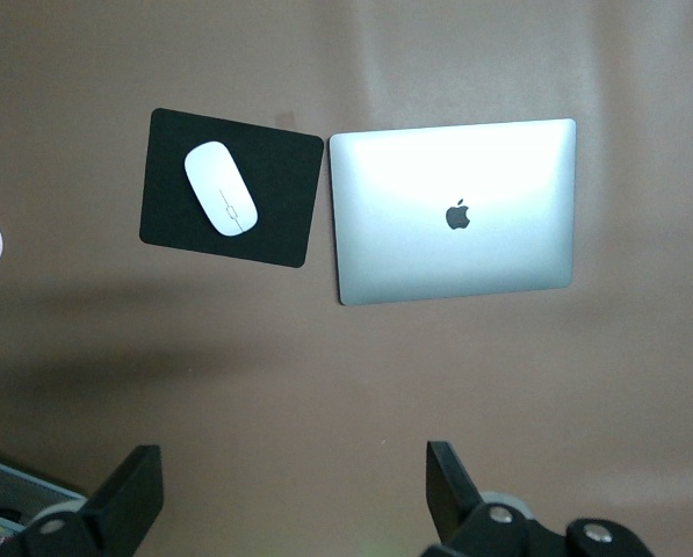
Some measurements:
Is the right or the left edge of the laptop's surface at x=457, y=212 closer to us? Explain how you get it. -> Normal (right, down, forward): (0.09, 0.18, -0.98)
Result: The left edge.
